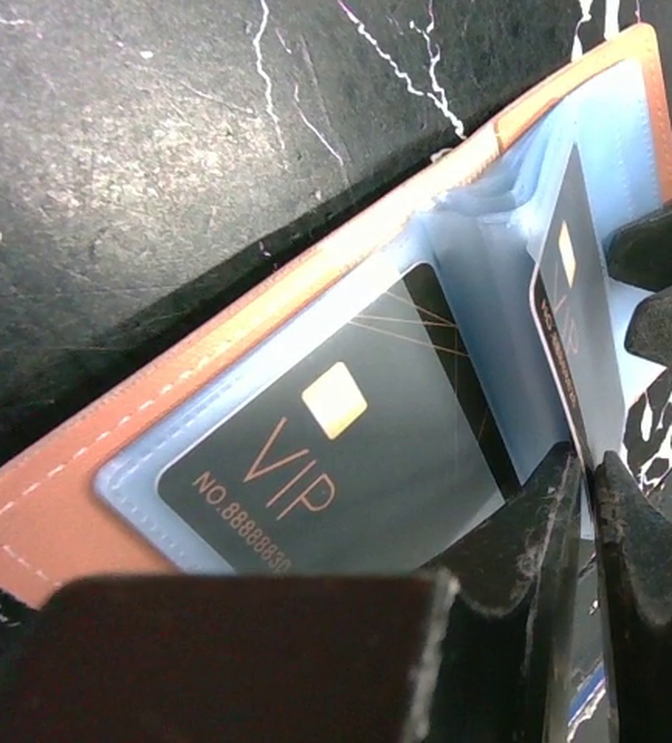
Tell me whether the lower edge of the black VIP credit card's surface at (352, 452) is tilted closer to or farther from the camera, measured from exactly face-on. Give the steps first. Normal (right, down, forward): [0.61, 0.22, -0.76]
Result: Farther from the camera.
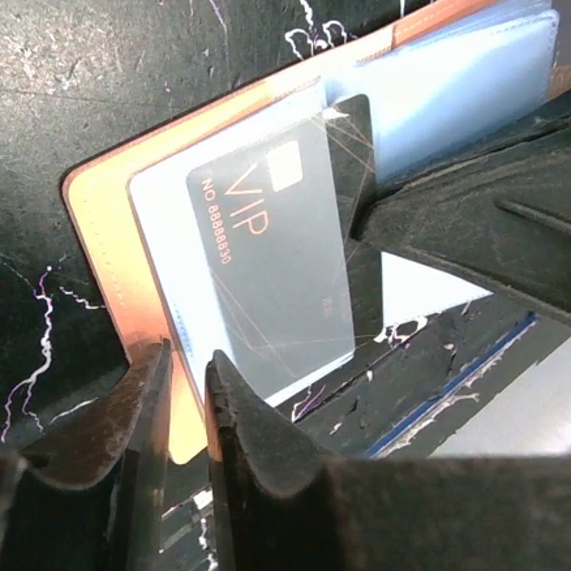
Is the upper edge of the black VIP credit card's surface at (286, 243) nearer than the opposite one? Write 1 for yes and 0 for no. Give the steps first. Normal (right, down, forward): [0.59, 0.45, -0.67]
Result: 1
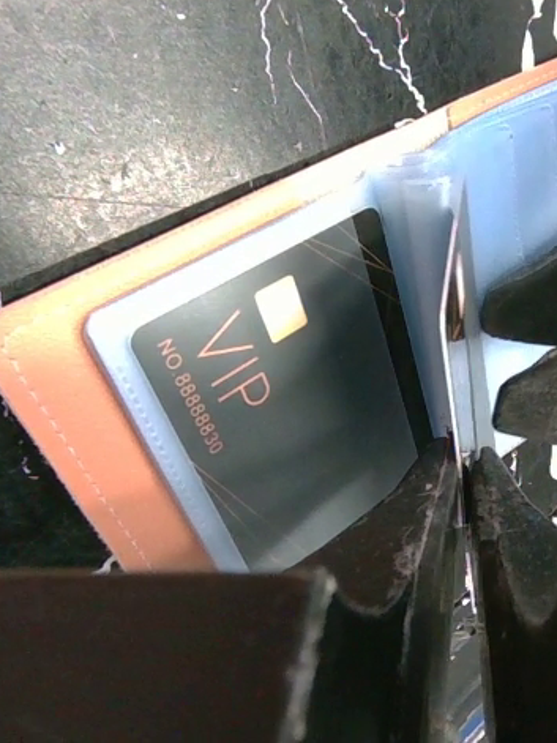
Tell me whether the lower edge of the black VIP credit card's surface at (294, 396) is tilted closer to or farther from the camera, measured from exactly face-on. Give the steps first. Normal (right, down, forward): [0.55, 0.31, -0.77]
Result: Farther from the camera.
